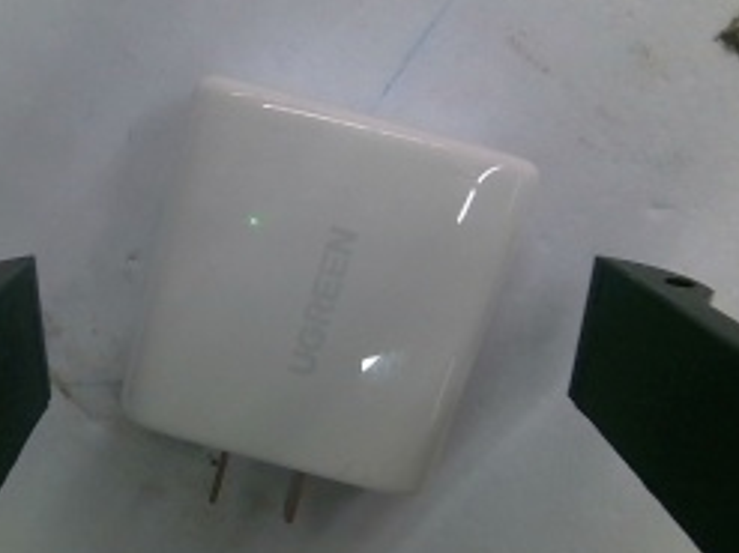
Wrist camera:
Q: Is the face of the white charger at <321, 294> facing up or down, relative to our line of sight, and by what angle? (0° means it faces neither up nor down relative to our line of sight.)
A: 10 degrees down
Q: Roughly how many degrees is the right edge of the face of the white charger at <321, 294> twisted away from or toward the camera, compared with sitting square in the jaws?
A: 3 degrees toward the camera
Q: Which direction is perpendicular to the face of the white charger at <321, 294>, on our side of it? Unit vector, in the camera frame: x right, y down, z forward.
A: [0.13, 0.15, -0.98]
